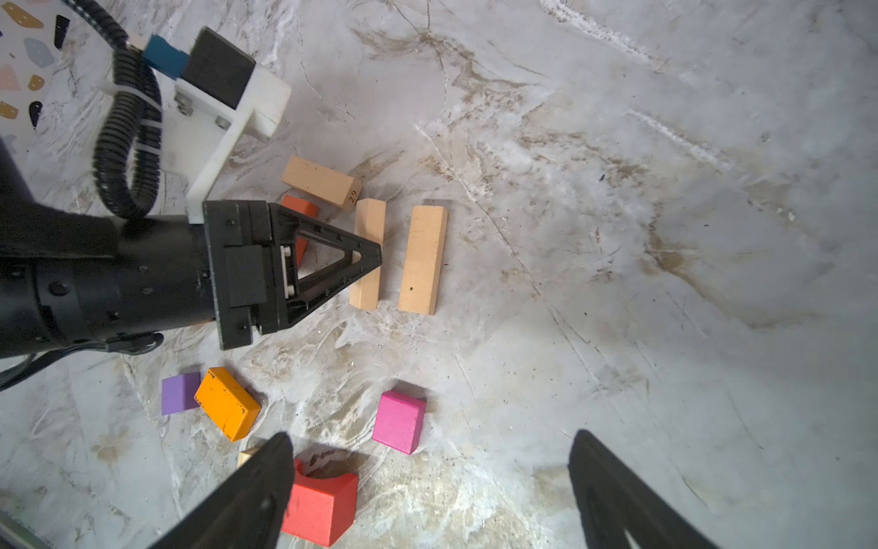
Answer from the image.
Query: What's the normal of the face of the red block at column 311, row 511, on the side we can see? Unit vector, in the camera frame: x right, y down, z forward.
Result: [-0.31, -0.16, -0.94]
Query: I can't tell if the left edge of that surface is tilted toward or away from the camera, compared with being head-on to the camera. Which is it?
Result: away
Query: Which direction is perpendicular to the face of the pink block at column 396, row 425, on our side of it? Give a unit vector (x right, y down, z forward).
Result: [-0.28, -0.17, -0.94]
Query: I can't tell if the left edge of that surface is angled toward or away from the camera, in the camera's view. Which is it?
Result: away
